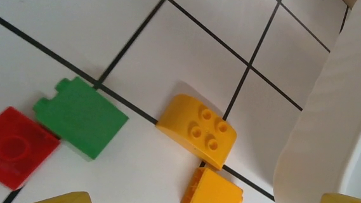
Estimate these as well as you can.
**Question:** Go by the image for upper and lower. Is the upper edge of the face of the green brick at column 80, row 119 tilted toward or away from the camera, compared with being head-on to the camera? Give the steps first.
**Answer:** Normal (right, down, forward): (0.36, -0.24, -0.90)
Result: away

